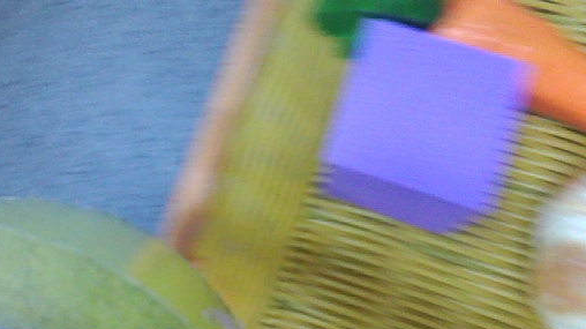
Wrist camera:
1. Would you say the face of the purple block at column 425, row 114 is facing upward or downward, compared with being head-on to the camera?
Up.
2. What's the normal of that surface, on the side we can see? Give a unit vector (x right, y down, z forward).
(0.01, -0.26, -0.97)
